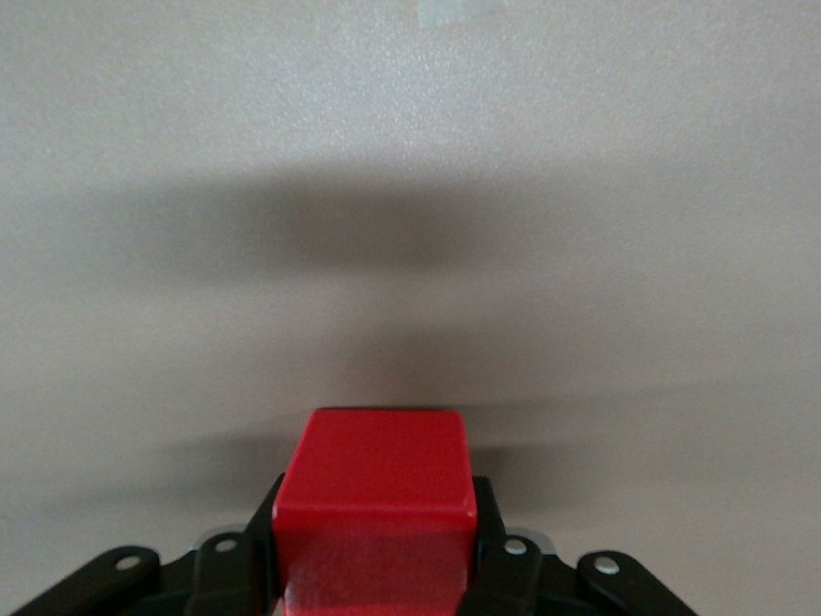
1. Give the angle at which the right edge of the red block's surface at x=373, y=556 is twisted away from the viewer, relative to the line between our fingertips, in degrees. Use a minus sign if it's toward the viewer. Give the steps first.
Normal (right, down, forward): (0.00, 0.23, -0.97)
Line between the fingertips: (1.00, -0.02, -0.01)
Result: 0
